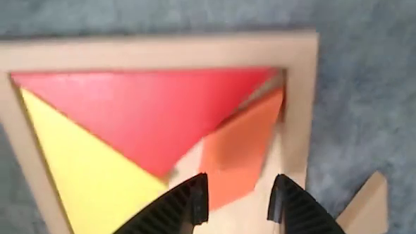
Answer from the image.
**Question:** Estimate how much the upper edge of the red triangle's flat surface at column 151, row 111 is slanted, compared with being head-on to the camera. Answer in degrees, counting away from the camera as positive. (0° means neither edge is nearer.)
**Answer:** -27

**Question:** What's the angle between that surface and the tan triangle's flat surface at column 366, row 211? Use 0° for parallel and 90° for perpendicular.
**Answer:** 25°

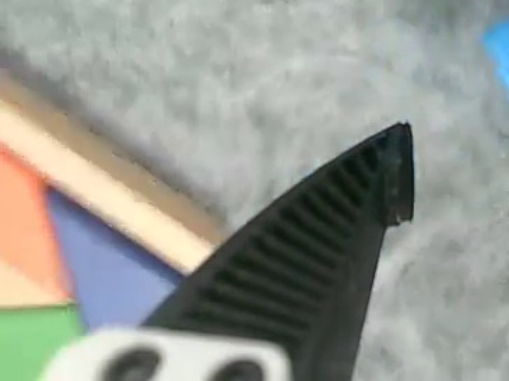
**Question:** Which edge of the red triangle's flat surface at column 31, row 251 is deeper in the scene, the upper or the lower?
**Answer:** lower

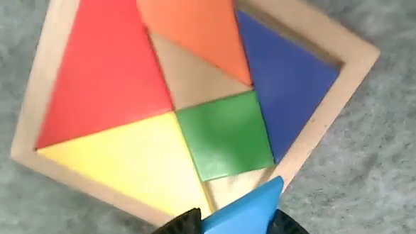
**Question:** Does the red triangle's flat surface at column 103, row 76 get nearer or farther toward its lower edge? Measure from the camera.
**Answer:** farther

